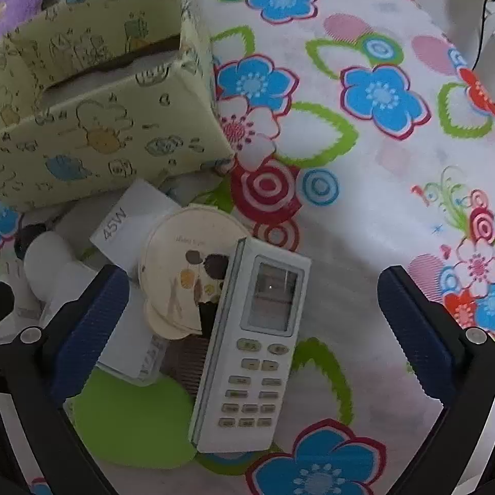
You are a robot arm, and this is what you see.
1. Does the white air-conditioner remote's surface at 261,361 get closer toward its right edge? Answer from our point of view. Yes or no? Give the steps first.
Normal (right, down, forward): x=0.40, y=-0.12, z=-0.91
Result: No
